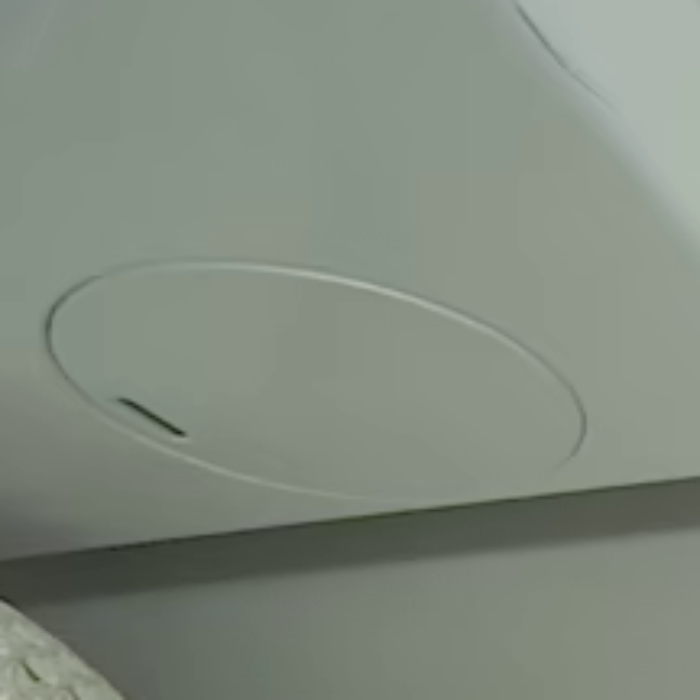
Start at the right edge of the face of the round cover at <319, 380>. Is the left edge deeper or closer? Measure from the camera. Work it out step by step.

Normal (right, down, forward): [-0.18, 0.84, -0.51]
Result: deeper

